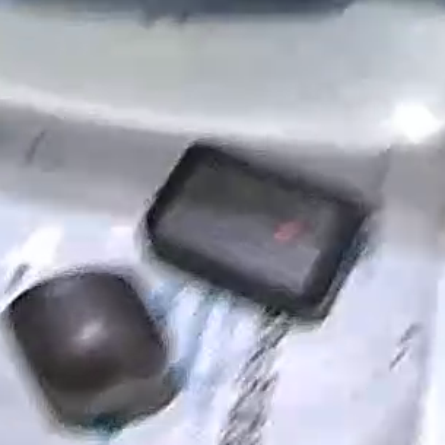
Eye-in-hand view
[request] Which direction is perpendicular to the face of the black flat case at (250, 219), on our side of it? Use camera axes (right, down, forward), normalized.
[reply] (-0.09, -0.39, -0.92)
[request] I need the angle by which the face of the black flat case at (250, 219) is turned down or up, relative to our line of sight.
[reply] up by 23°
